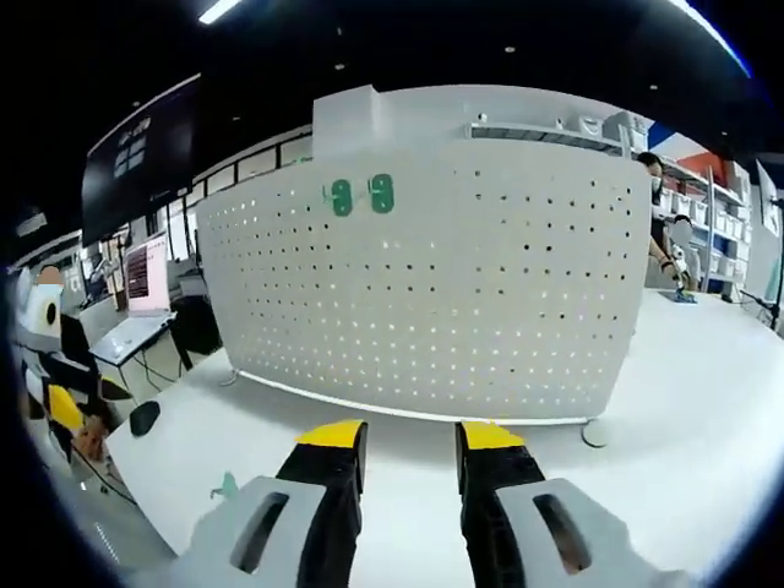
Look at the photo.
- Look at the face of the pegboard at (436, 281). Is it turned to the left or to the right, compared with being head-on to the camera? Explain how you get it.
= Normal (right, down, forward): (-0.30, 0.32, -0.90)
Result: Left.
